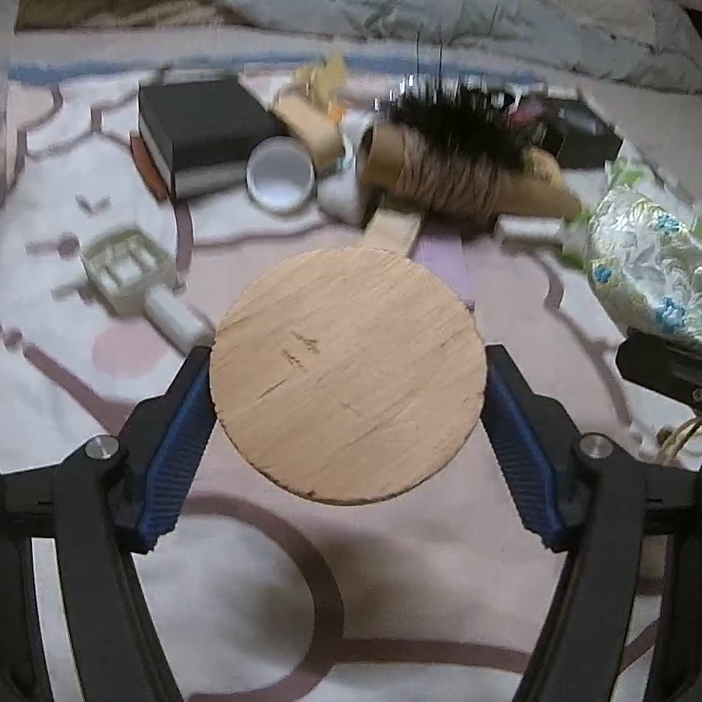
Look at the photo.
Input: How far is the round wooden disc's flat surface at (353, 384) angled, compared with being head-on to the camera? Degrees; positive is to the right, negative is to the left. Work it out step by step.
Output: Normal (right, down, forward): [0.02, -0.37, -0.93]
Result: 1
